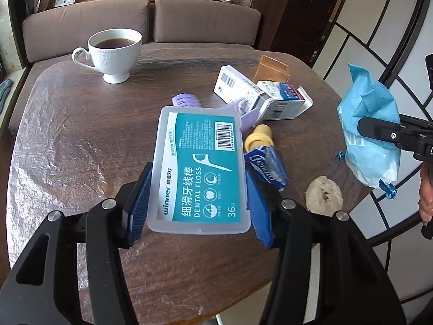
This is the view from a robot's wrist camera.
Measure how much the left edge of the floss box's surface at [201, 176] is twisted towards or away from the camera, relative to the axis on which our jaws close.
towards the camera by 4°
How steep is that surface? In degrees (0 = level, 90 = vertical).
11°
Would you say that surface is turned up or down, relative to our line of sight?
up
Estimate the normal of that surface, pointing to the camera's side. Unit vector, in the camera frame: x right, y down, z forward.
x=0.17, y=-0.37, z=-0.91
